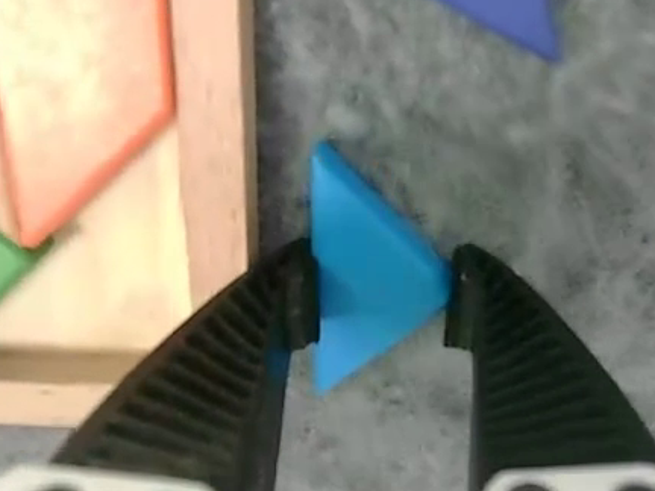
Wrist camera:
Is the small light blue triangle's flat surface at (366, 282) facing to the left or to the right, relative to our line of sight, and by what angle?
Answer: 4 degrees to the left
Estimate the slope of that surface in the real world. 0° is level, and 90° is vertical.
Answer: 3 degrees
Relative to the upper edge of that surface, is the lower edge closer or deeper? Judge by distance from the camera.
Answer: deeper
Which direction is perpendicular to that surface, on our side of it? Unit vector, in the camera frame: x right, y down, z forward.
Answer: (-0.10, 0.52, -0.85)
